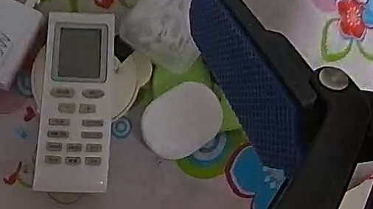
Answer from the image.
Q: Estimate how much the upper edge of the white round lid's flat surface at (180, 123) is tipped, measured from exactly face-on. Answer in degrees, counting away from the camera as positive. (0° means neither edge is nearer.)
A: 5
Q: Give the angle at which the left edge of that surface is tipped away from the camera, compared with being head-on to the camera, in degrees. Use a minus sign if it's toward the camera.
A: -18
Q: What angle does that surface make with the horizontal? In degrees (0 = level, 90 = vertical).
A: 1°.
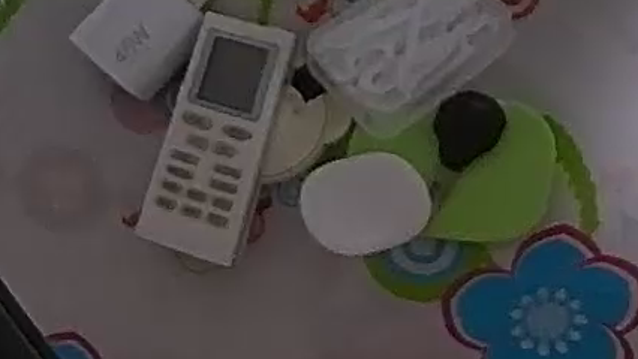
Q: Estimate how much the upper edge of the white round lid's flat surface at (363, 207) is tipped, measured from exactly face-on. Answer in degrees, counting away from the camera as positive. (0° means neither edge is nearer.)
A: 5
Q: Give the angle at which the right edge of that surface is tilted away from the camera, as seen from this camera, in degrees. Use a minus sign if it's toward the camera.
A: -8
